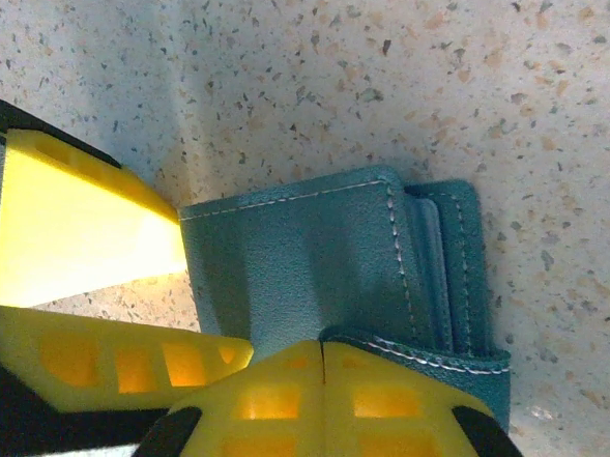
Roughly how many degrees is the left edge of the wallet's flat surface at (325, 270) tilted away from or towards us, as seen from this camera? away by 25 degrees
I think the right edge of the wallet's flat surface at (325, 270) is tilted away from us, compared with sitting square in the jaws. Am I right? no
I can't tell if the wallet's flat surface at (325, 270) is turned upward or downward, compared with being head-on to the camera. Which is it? down
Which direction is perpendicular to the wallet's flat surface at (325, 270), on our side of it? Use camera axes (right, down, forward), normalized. x=-0.46, y=0.15, z=-0.88
